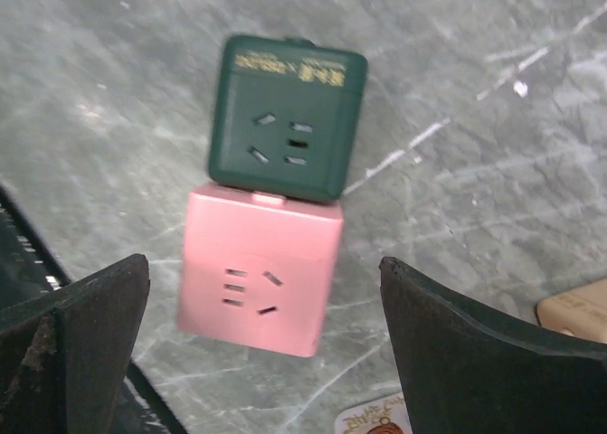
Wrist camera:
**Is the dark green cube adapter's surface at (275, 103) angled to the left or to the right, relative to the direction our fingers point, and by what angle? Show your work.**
Normal (right, down, forward): (-0.04, 0.17, -0.98)
Fingers: (-0.04, -0.77, 0.64)
Result: 7 degrees left

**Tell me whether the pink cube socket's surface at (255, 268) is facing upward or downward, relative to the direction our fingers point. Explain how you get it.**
Normal (right, down, forward): (-0.04, 0.19, -0.98)
Fingers: (-0.04, -0.77, 0.64)
Result: up

